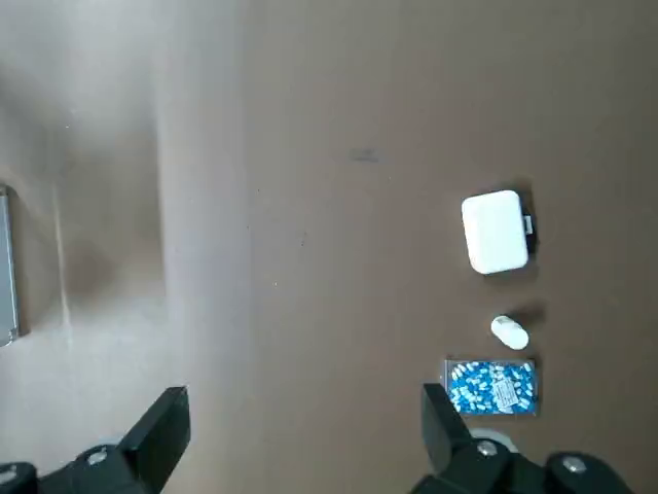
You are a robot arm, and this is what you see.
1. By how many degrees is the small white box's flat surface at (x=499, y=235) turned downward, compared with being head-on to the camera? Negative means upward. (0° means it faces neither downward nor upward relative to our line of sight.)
4
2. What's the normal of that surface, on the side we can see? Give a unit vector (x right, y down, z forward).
x=-0.08, y=0.10, z=-0.99
